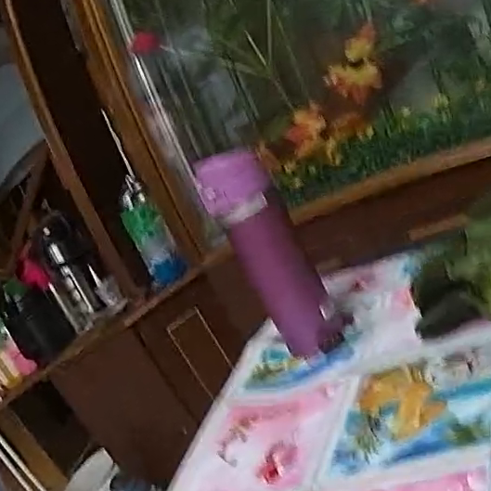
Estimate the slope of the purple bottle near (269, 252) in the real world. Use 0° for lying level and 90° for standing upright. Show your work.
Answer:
Ends: upper (217, 150); lower (326, 352)
Axis, lower to upper (right, down, forward): (-0.50, -0.85, -0.17)
Up: (-0.48, -0.86, -0.17)
Result: 88 degrees.
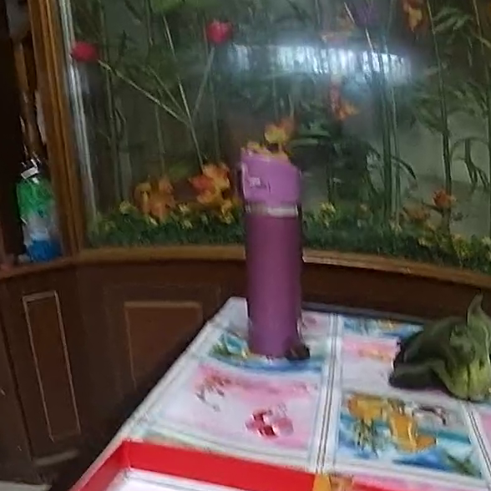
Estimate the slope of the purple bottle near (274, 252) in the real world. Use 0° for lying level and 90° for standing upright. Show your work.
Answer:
Ends: lower (277, 357); upper (266, 149)
Axis, upper to lower (right, down, forward): (0.04, 0.99, 0.15)
Up: (0.02, -0.99, -0.14)
Result: 86 degrees.
